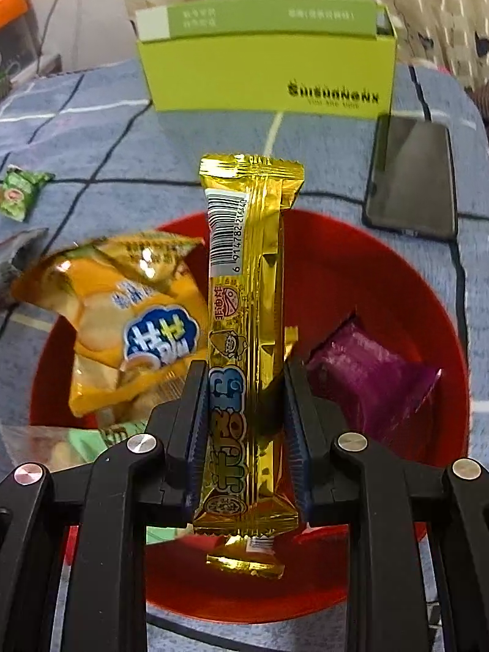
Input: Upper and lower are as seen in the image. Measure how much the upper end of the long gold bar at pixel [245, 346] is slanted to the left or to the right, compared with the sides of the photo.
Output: 0°
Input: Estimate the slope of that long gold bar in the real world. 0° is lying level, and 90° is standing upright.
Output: 27°
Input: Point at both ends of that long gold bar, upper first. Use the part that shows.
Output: [245, 154] and [245, 536]
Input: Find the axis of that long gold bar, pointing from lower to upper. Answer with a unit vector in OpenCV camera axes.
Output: [0.00, -1.00, -0.01]
